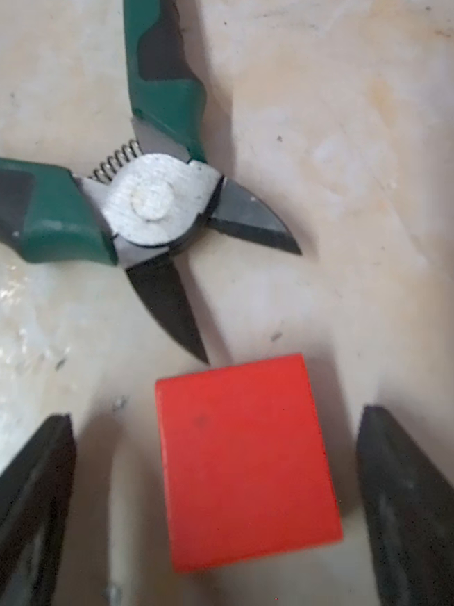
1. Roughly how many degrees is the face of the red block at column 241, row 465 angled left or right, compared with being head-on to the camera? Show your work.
Normal (right, down, forward): x=0.01, y=-0.15, z=-0.99
Result: 2° right.
